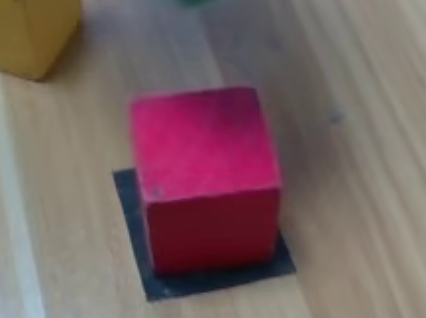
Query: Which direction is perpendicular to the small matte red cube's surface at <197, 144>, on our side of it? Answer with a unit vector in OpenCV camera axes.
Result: [0.01, -0.62, -0.79]
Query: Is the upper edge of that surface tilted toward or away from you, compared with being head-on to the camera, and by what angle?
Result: away from me by 39 deg
